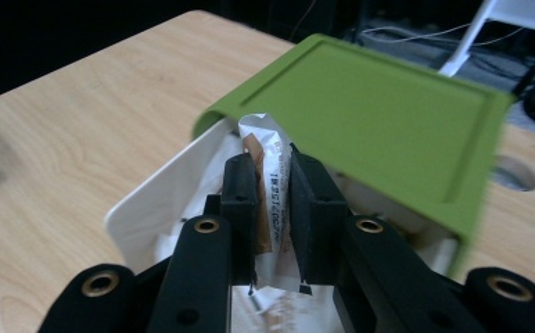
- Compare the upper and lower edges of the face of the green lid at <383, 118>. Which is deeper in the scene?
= upper
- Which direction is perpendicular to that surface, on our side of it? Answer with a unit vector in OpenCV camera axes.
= [0.06, -0.67, -0.74]
